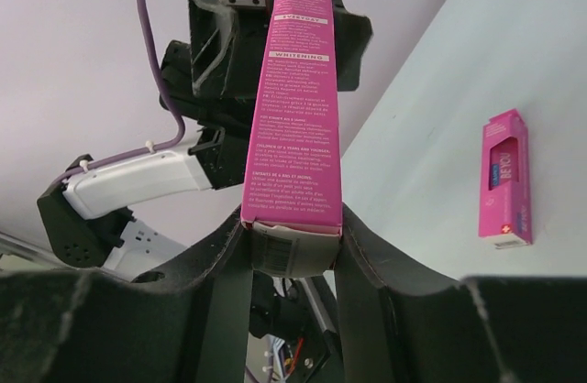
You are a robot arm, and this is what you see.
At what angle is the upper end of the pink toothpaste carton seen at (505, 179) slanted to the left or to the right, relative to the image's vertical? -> 3 degrees to the right
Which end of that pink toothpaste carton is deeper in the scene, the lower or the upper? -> the upper end
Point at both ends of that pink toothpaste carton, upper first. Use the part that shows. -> (508, 109) and (502, 249)
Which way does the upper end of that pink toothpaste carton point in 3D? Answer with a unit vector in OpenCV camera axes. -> x=0.34, y=-0.83, z=0.44
